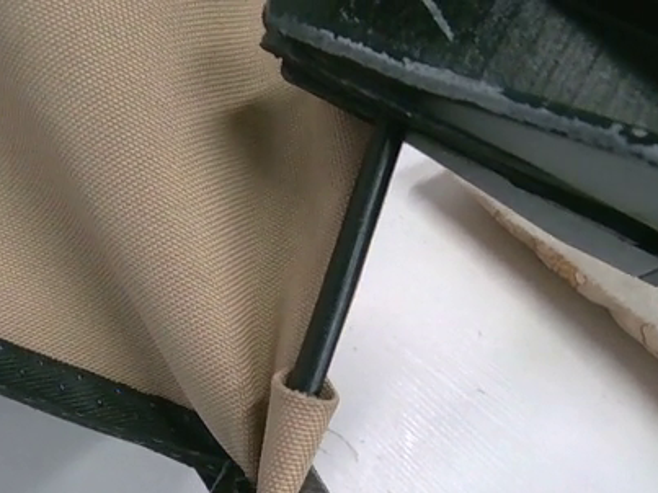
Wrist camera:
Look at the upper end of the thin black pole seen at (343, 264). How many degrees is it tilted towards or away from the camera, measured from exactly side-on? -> 14° away from the camera
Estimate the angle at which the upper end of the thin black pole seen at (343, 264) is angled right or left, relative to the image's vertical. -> 18° right
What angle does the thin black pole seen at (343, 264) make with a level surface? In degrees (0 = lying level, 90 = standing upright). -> 26°
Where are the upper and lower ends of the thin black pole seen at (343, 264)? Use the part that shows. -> (390, 124) and (301, 392)
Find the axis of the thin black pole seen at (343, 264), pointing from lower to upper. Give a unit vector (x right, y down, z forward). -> x=0.31, y=-0.92, z=0.24
